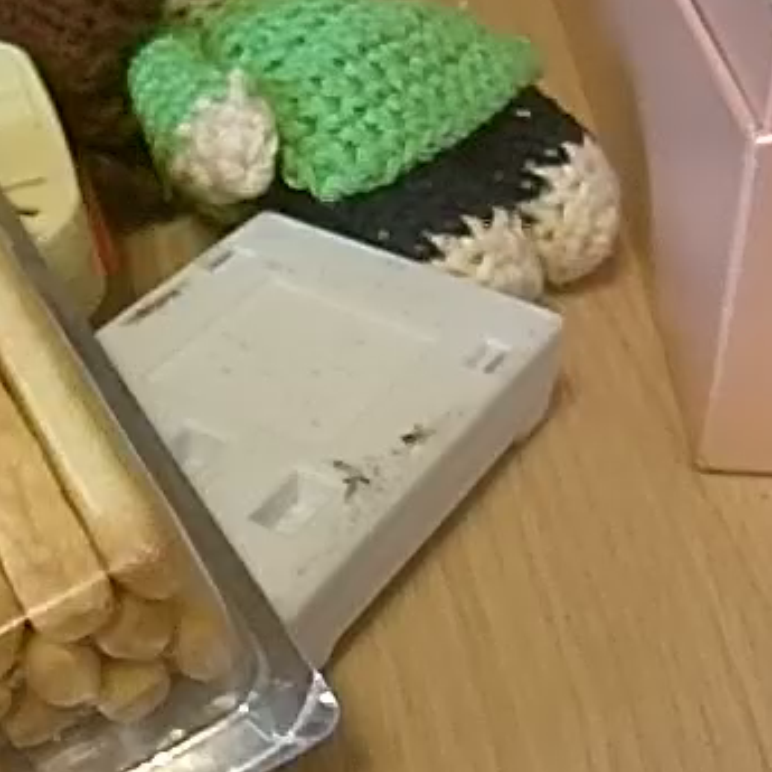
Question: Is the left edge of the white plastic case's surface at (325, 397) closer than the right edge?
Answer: yes

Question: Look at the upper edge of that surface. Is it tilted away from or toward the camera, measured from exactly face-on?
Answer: away

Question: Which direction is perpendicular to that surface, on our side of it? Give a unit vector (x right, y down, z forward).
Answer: (0.11, -0.80, -0.59)

